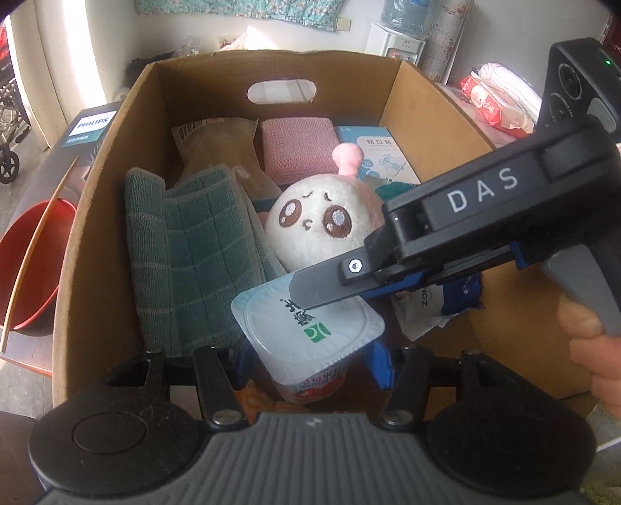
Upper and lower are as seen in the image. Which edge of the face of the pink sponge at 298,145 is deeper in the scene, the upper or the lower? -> Upper.
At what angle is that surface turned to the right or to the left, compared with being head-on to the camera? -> 4° right.
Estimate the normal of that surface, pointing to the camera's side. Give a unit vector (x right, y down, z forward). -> x=0.08, y=-0.43, z=-0.90
